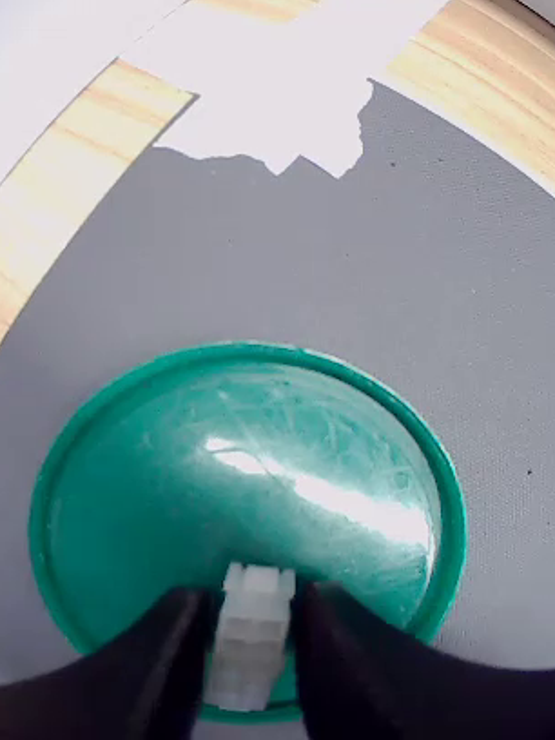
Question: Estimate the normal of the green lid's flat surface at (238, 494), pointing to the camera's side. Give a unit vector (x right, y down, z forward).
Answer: x=-0.03, y=-0.13, z=-0.99

